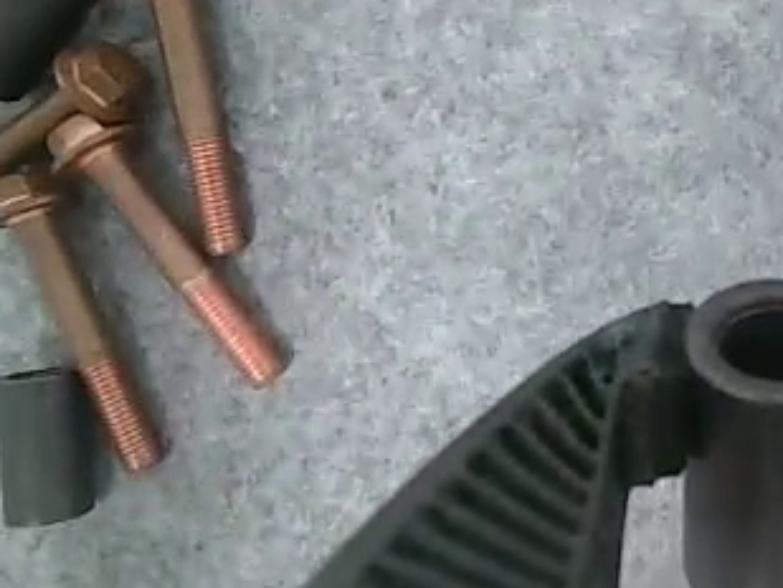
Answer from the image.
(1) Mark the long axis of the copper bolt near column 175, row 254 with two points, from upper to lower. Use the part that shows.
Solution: column 70, row 120 and column 275, row 380
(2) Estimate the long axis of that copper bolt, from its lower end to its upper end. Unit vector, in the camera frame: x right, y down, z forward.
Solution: (-0.59, -0.80, 0.07)
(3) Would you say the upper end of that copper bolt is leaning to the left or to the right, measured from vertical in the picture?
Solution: left
